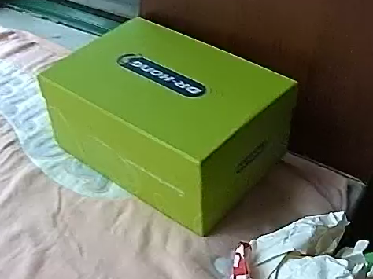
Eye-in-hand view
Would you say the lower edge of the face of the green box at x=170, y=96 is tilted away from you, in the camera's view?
No
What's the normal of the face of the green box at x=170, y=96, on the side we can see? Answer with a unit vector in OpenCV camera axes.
x=-0.05, y=-0.75, z=-0.66
